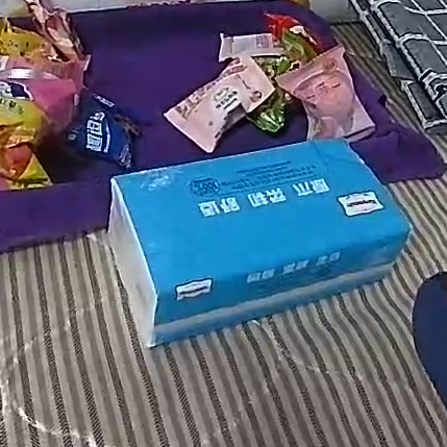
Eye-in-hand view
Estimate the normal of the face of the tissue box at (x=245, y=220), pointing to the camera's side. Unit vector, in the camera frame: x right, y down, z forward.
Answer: (0.14, -0.61, -0.78)
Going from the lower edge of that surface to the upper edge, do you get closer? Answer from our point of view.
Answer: No
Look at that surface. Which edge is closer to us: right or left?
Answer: Left
